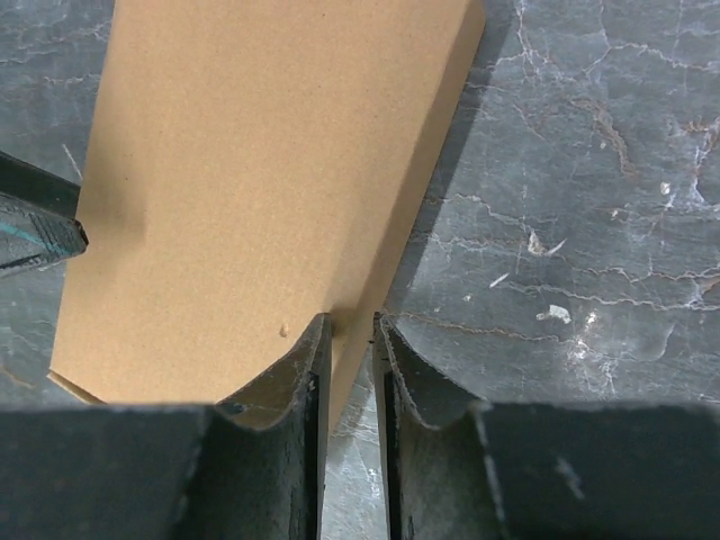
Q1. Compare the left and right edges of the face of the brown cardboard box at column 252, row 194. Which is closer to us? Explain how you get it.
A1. Normal (right, down, forward): x=-0.31, y=0.11, z=-0.94
Result: Right.

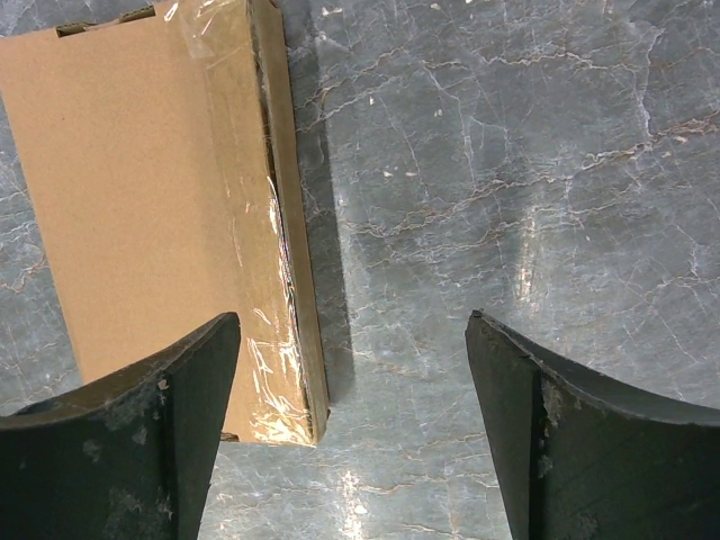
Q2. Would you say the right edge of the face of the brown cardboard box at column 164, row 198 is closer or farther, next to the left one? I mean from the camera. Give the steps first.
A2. Normal (right, down, forward): x=-0.24, y=0.26, z=-0.93
Result: Closer.

